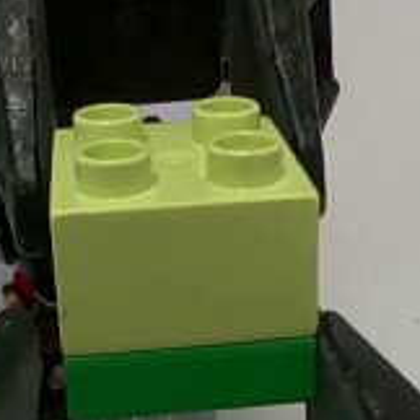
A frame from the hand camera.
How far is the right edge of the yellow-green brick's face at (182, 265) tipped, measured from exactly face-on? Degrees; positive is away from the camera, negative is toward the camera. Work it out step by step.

Normal (right, down, forward): x=0.10, y=0.39, z=-0.91
Result: 5

